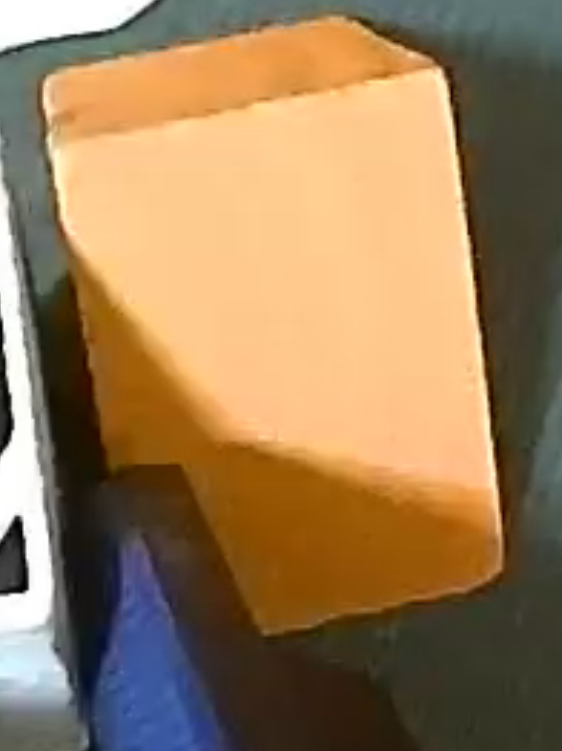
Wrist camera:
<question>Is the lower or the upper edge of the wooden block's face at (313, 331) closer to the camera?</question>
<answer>upper</answer>
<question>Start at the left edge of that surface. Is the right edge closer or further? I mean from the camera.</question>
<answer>further</answer>
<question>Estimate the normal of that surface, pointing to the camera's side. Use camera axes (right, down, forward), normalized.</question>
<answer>(0.29, 0.26, -0.92)</answer>
